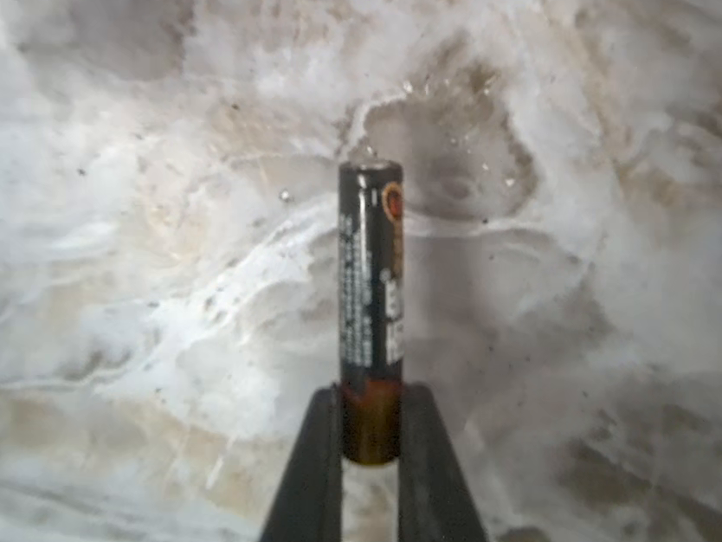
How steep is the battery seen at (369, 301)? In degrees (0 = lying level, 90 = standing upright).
5 degrees
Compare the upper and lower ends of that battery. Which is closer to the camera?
upper
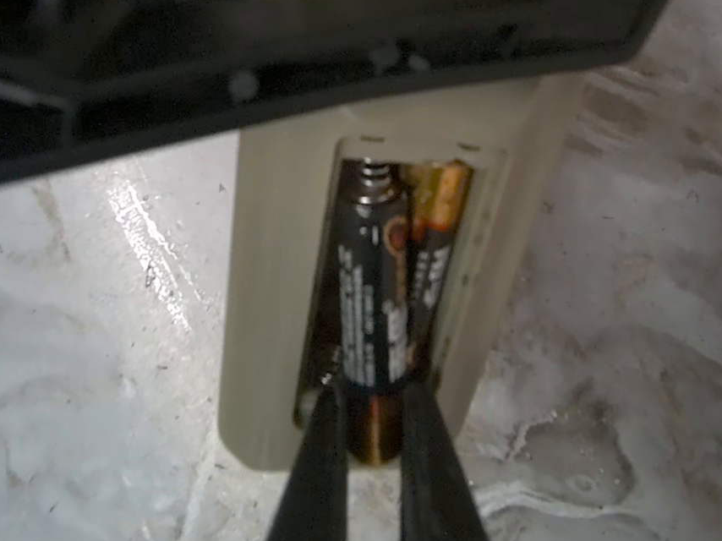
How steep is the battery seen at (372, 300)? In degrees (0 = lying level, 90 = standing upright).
19 degrees
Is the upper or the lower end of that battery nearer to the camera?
upper
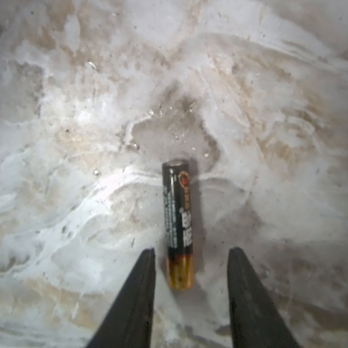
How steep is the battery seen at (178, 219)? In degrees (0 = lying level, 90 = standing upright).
2 degrees
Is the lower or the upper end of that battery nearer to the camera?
upper
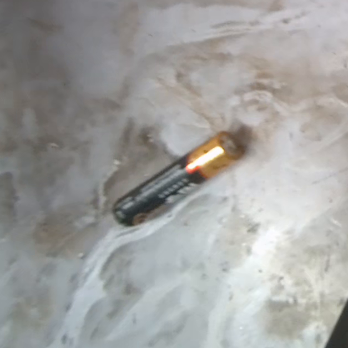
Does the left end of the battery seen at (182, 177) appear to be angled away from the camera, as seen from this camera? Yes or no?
yes
